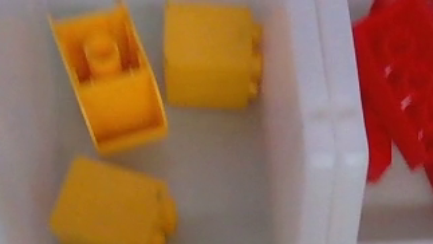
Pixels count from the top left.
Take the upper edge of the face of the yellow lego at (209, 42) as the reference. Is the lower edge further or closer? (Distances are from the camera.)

closer

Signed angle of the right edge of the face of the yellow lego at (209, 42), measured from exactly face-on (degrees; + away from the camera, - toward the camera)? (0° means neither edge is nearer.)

5

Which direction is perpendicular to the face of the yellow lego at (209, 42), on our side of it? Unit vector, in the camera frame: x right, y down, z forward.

x=0.07, y=-0.50, z=-0.86

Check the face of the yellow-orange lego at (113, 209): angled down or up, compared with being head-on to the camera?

up

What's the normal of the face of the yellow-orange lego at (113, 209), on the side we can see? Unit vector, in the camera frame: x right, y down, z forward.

x=0.04, y=-0.52, z=-0.85

